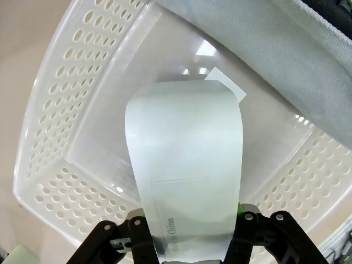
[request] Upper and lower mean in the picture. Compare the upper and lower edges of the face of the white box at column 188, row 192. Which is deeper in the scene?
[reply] Lower
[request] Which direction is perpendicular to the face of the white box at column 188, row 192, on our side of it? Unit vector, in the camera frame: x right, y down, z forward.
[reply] x=0.02, y=0.37, z=-0.93
